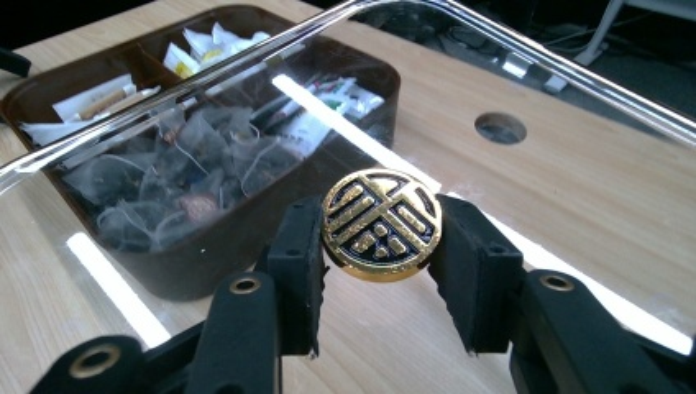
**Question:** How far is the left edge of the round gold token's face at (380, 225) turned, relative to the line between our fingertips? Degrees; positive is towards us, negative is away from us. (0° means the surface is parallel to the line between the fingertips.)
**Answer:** -8

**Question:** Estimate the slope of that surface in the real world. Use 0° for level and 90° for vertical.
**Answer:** 13 deg

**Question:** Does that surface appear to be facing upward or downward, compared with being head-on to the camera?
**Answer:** upward

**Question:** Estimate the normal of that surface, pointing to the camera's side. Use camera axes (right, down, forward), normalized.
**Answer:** [-0.14, -0.48, -0.87]

